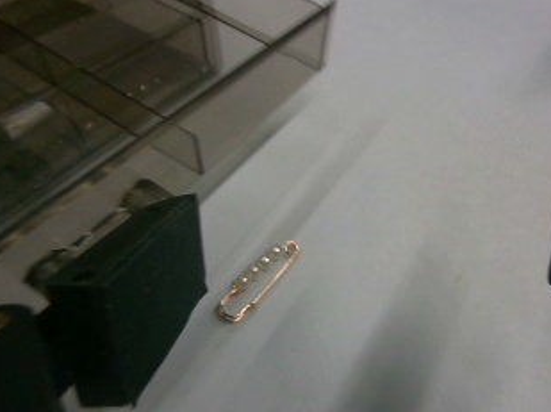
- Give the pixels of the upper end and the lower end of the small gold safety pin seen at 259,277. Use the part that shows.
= 294,241 and 222,316
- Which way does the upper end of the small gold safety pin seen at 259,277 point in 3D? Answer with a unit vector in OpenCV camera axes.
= (0.66, -0.61, 0.44)
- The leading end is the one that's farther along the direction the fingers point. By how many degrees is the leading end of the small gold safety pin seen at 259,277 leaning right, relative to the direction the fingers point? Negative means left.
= 39
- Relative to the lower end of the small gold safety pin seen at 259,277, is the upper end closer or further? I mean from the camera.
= further
